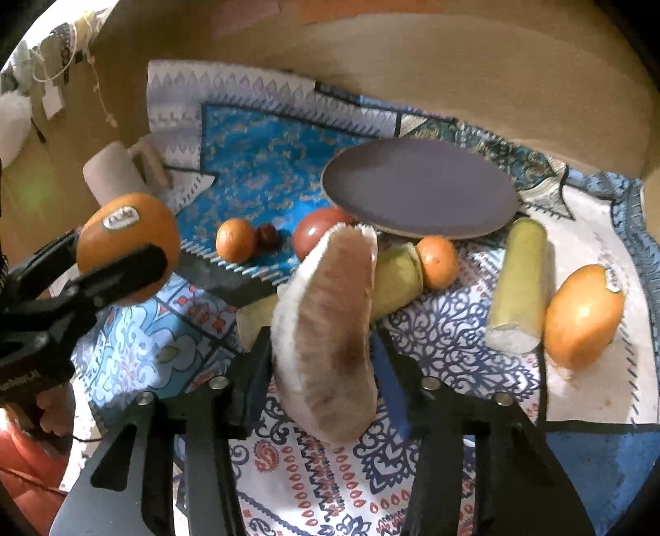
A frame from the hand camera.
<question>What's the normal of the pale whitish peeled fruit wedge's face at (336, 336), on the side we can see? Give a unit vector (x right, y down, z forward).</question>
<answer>(0.58, -0.23, -0.78)</answer>
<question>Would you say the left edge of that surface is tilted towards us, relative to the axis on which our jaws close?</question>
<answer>Yep</answer>
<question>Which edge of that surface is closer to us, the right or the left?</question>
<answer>The left edge</answer>
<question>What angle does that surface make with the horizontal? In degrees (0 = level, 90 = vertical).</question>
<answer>50°</answer>
